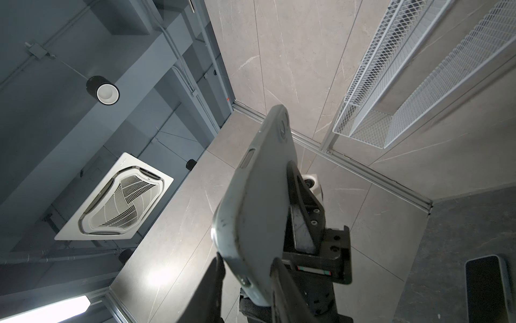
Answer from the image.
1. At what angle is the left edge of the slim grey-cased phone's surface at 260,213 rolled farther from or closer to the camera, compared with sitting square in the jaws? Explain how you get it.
Normal (right, down, forward): x=0.91, y=-0.14, z=-0.38
Line between the fingertips: x=1.00, y=0.00, z=0.07
Result: Closer to the camera by 62 deg.
